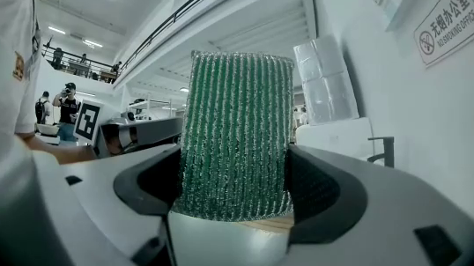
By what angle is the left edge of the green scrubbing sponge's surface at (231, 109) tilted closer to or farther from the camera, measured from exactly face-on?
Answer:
3 deg farther from the camera
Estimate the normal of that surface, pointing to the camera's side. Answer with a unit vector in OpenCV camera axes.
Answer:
[-0.01, 0.00, -1.00]
